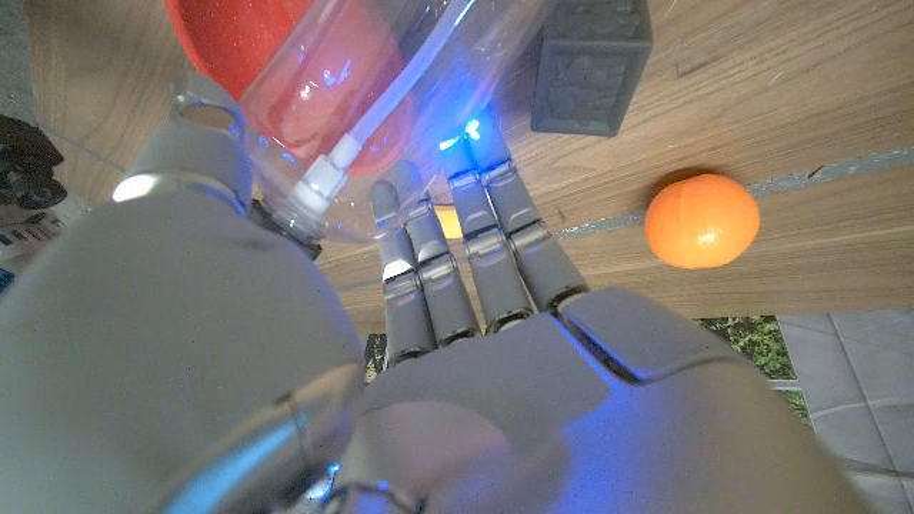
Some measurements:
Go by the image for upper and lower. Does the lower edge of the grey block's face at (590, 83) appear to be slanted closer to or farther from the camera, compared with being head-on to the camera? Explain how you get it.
Normal (right, down, forward): [-0.23, 0.84, -0.48]
Result: Farther from the camera

